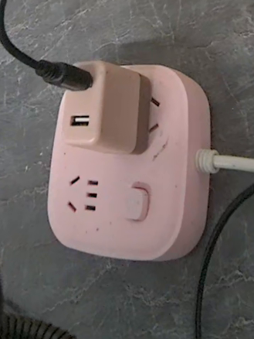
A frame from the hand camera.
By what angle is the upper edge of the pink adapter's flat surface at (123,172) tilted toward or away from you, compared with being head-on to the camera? away by 7°
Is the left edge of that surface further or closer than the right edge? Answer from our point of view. further
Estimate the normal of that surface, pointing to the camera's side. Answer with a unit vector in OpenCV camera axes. [-0.59, -0.10, -0.80]
